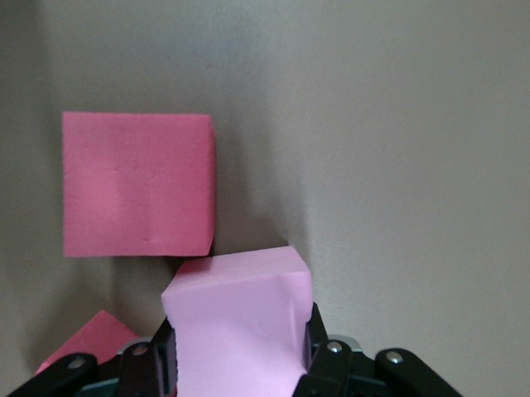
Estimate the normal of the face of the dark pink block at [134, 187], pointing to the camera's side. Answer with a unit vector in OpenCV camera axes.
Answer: (0.09, 0.03, -1.00)
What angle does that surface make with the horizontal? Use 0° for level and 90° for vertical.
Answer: 0°
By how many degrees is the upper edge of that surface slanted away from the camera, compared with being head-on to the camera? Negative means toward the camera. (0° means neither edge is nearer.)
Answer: 0
